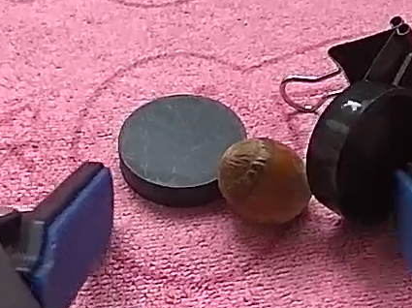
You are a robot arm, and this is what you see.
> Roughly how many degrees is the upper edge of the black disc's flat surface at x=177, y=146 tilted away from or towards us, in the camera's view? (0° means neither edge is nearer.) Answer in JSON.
{"direction": "away", "degrees": 43}
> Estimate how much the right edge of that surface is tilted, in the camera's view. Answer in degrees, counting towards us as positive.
4
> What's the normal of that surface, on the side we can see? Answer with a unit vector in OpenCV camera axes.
(-0.03, -0.68, -0.74)
